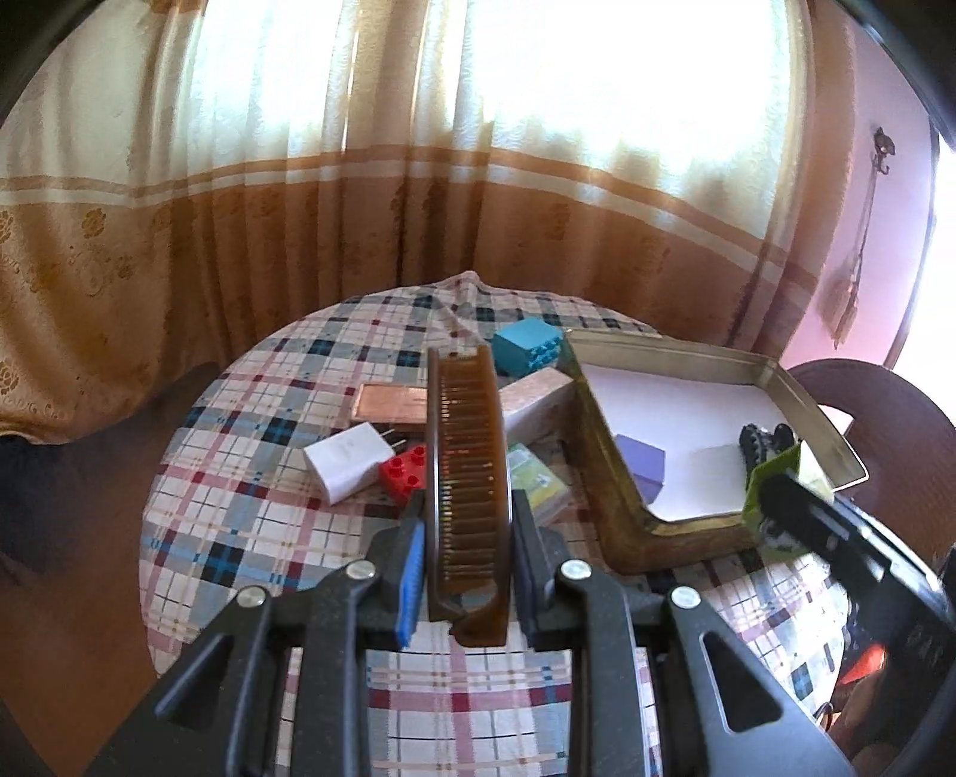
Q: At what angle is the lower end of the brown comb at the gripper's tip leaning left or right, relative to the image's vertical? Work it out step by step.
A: Ends: lower x=470, y=647; upper x=462, y=331
Result: 1° right
